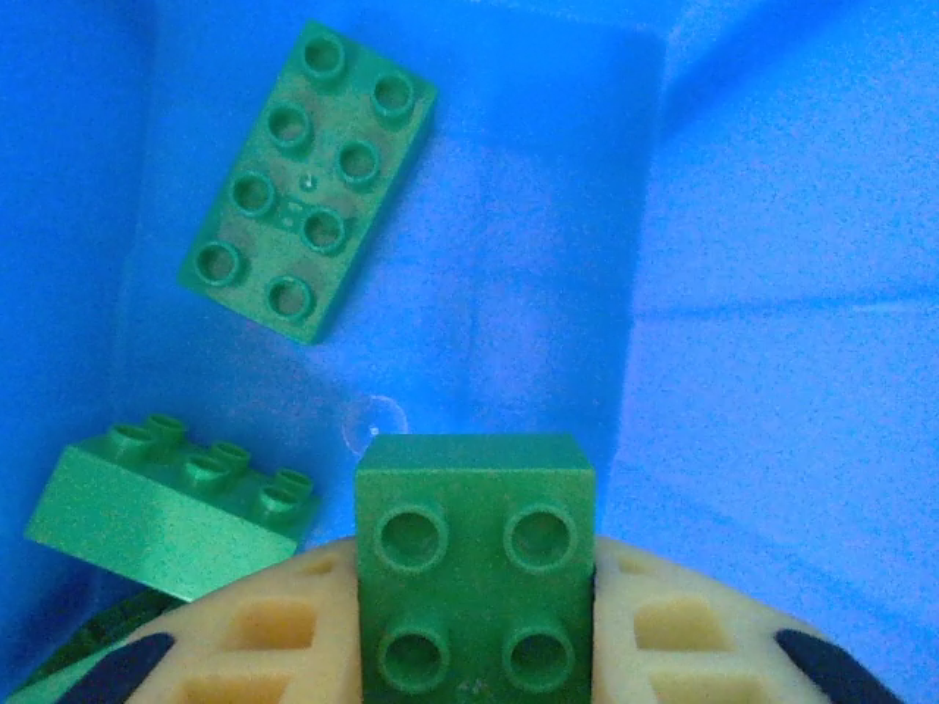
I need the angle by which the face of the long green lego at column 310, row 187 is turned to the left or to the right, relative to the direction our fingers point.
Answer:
8° right
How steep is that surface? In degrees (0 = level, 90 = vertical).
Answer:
1°
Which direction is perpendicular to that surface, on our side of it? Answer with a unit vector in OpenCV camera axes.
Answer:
x=0.13, y=0.04, z=-0.99
